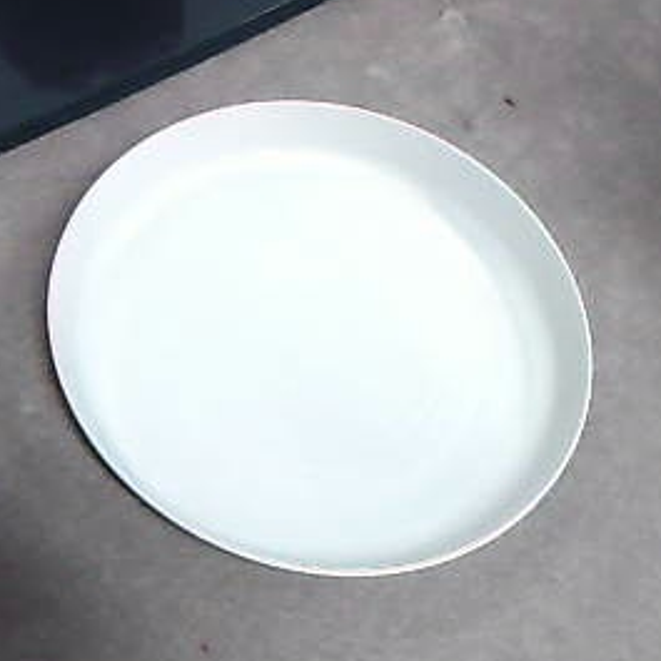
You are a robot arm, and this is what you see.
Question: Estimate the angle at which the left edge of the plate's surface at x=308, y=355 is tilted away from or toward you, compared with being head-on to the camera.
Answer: 10° toward

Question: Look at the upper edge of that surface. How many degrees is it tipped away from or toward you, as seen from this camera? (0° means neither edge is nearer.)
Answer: 31° away

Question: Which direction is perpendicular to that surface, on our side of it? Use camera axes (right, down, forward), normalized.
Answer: [0.16, -0.53, -0.83]

